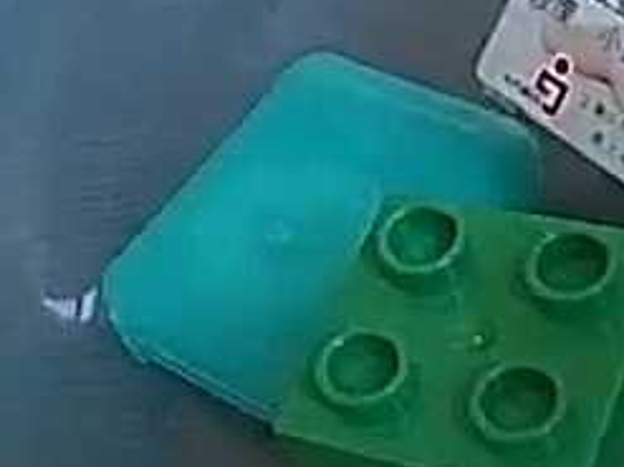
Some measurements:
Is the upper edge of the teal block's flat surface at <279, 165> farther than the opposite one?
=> Yes.
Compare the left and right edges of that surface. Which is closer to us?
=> The right edge.
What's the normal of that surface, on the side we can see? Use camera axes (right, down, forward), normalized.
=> x=-0.25, y=-0.55, z=-0.79
